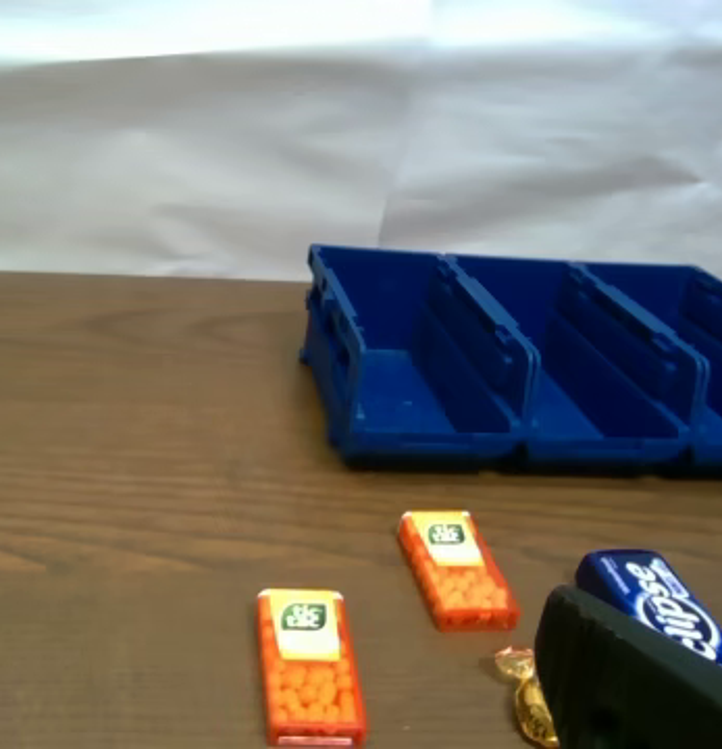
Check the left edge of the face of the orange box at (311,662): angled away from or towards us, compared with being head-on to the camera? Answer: towards
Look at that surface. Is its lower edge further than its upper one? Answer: no
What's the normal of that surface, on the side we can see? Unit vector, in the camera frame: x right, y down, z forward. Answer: [0.15, -0.84, -0.52]
